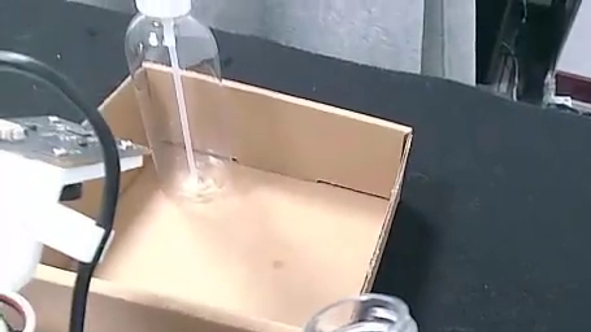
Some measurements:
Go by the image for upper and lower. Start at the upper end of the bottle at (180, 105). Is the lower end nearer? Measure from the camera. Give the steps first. Ends: lower (195, 199); upper (164, 0)
Axis, upper to lower (right, down, forward): x=-0.02, y=0.81, z=0.59
Result: No.
